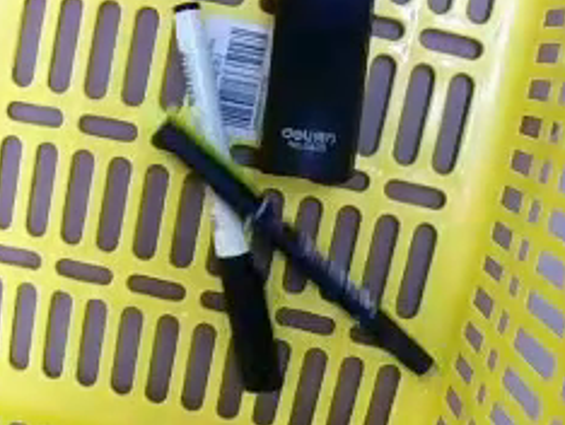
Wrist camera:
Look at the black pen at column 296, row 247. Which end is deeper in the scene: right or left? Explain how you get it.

Ends: left column 162, row 126; right column 428, row 371
Axis, right to left (right, down, forward): (-0.73, -0.67, -0.13)
Result: the right end

